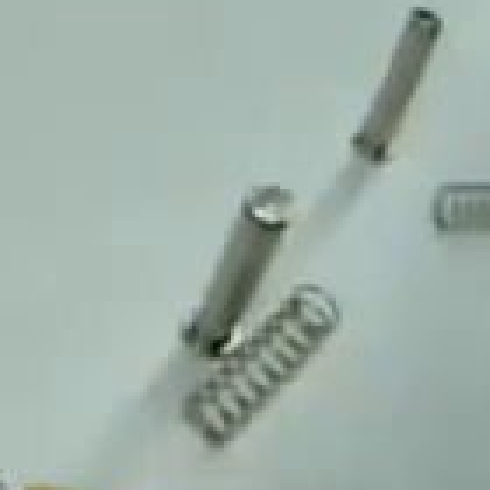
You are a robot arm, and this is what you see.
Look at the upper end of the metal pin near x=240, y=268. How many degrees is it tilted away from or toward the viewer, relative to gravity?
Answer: 1 deg away
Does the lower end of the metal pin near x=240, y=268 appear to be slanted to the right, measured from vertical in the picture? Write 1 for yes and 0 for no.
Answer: 0
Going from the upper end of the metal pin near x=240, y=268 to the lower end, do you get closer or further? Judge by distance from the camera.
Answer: Further
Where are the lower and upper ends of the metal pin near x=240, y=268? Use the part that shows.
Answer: x=201, y=351 and x=276, y=185
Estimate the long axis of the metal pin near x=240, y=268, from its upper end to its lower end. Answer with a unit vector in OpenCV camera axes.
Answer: [-0.26, 0.60, 0.75]
